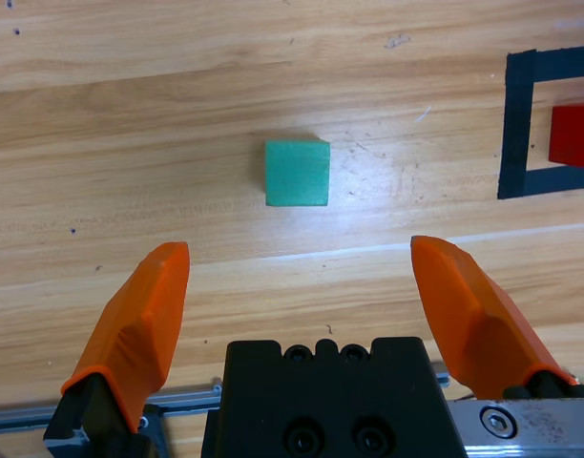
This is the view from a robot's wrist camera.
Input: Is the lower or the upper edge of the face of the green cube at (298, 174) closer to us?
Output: the upper edge
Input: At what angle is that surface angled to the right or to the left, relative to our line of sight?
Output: to the right by 5 degrees
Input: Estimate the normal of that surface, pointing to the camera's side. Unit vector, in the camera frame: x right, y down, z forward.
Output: [0.07, 0.30, -0.95]
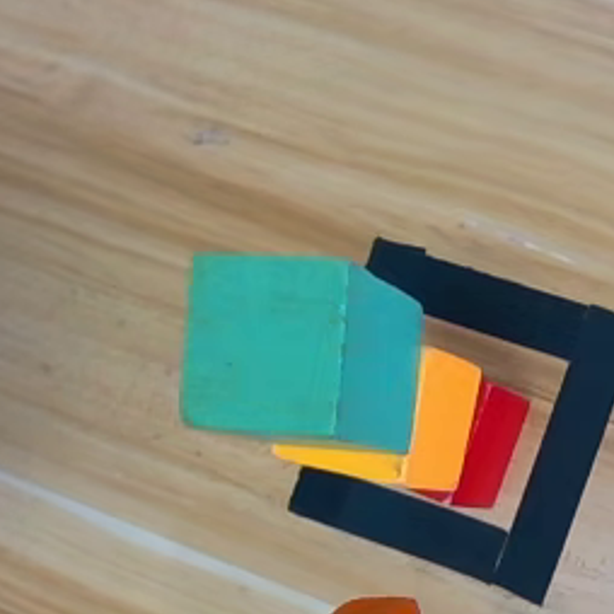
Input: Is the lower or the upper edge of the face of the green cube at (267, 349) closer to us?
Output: the lower edge
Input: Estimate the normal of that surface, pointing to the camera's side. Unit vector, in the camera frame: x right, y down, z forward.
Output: [-0.49, -0.21, -0.84]
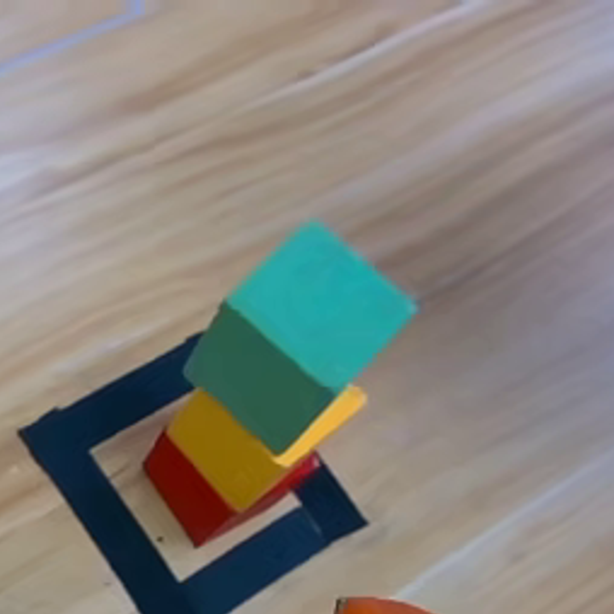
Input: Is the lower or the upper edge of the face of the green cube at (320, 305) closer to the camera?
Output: the lower edge
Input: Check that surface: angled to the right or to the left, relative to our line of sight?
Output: to the right
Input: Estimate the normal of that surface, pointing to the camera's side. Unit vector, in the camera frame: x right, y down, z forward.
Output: [0.34, -0.53, -0.78]
